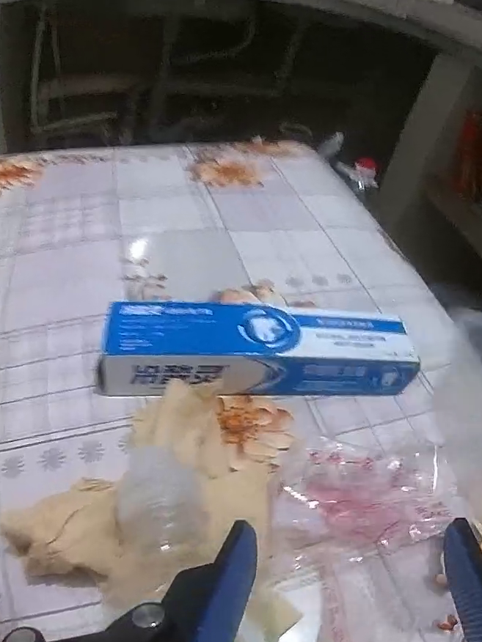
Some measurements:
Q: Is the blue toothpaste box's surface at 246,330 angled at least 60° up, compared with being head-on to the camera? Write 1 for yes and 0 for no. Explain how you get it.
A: Normal (right, down, forward): x=0.14, y=-0.71, z=-0.69
Result: 0
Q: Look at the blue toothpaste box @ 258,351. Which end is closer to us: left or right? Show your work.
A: Ends: right 420,365; left 97,341
Axis, left to right (right, down, forward): x=0.98, y=0.09, z=0.15
Result: left
